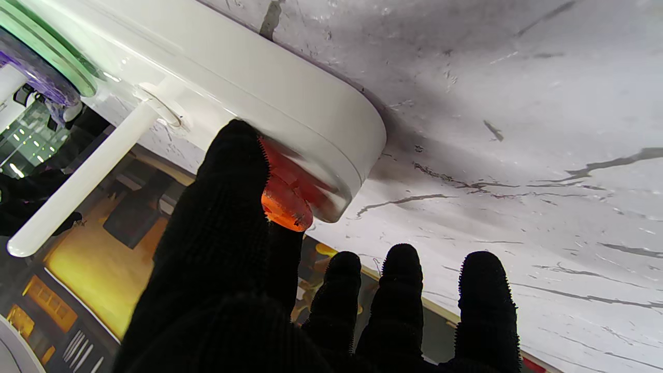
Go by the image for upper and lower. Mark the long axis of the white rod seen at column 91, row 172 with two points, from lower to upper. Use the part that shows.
column 16, row 256 and column 154, row 104
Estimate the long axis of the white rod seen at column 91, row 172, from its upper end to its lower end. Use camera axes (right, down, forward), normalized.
x=-0.53, y=0.80, z=-0.29
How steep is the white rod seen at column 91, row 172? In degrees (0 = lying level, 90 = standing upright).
88°
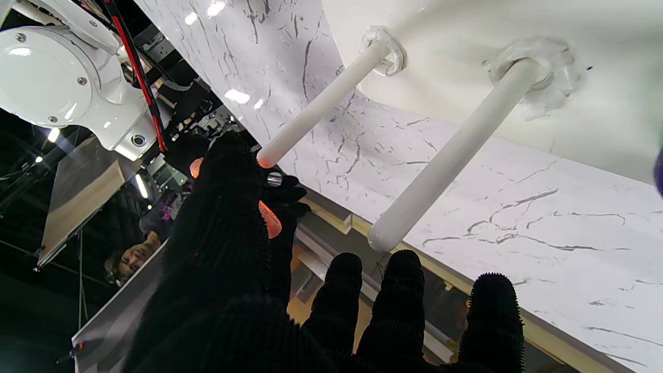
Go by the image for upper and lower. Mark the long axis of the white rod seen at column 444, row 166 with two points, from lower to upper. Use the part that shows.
column 372, row 248 and column 536, row 62
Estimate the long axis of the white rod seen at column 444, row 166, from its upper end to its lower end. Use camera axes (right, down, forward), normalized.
x=-0.68, y=0.71, z=-0.17
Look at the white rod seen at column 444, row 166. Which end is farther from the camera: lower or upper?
upper
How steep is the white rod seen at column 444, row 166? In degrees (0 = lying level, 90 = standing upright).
87°
